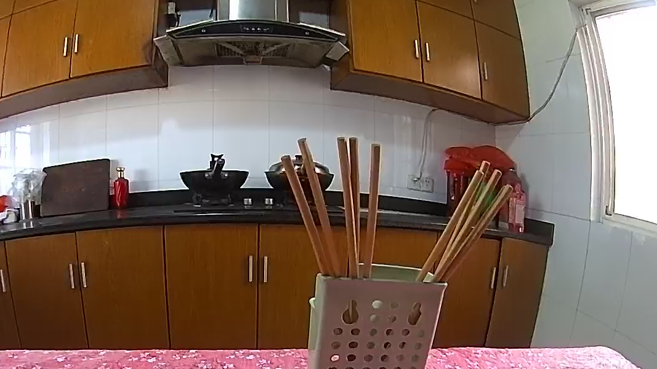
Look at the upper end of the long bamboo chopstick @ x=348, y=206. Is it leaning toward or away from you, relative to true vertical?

toward me

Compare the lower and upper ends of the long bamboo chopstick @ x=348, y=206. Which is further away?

the lower end

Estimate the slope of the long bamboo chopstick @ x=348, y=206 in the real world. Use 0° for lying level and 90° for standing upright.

68 degrees

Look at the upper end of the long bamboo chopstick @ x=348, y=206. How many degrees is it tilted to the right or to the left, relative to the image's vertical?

4 degrees to the left

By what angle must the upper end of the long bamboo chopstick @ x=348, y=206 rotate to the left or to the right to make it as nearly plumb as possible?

turn it 7 degrees to the right

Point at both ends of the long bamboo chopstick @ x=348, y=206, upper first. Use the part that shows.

x=341, y=136 and x=352, y=277

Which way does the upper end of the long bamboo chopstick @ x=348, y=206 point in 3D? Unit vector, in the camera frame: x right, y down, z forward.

(-0.08, -0.95, -0.31)

